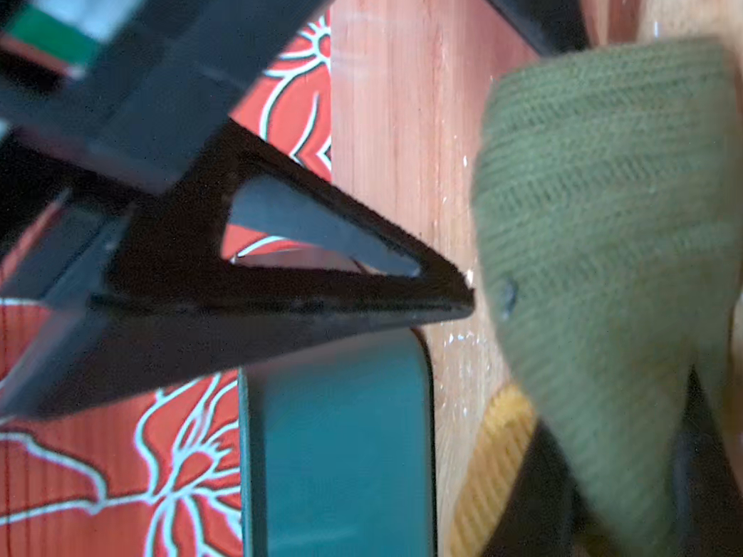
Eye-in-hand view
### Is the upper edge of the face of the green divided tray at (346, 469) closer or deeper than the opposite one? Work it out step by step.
Normal (right, down, forward): x=0.34, y=0.21, z=-0.92
Result: Closer.

